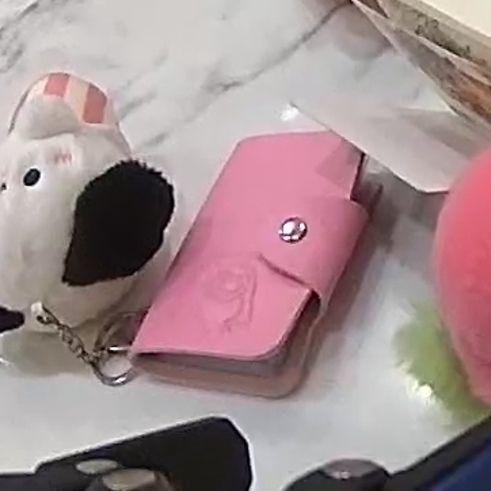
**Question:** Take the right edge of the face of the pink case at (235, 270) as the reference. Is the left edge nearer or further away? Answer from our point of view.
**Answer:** further away

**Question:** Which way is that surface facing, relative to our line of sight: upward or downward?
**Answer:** up

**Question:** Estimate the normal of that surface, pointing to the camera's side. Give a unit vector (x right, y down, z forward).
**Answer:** (-0.45, -0.66, -0.61)

